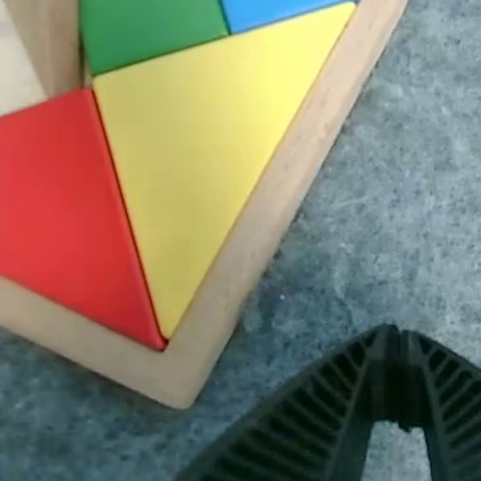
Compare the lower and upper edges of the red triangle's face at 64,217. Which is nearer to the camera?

Lower

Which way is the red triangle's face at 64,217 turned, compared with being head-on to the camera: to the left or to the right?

Left

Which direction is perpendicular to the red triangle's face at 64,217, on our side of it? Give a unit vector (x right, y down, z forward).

(-0.27, -0.22, -0.94)

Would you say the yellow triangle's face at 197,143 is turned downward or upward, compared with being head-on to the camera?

Up

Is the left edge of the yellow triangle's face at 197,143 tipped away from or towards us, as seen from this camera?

Away

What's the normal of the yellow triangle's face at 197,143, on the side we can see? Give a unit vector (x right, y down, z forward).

(-0.24, -0.22, -0.95)

